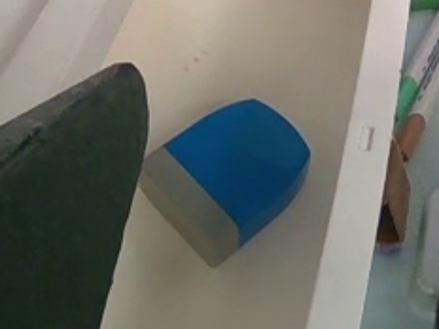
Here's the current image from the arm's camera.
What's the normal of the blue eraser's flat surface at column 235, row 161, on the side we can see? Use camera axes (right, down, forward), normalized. [0.13, -0.53, -0.84]
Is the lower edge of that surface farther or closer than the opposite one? closer
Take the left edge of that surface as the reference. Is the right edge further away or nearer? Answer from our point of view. further away
